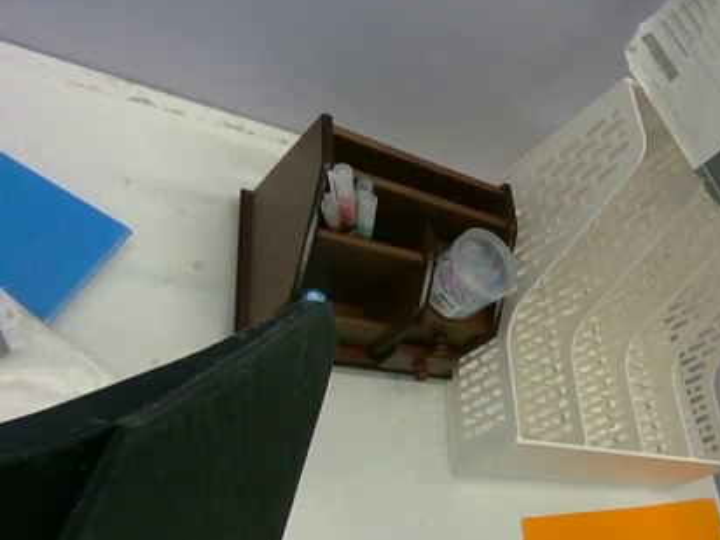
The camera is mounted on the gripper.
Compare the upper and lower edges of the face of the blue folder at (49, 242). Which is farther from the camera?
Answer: upper
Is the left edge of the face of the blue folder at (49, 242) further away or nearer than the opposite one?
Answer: nearer
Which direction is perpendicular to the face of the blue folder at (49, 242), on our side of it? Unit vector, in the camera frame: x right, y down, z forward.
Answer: [0.43, -0.46, -0.78]
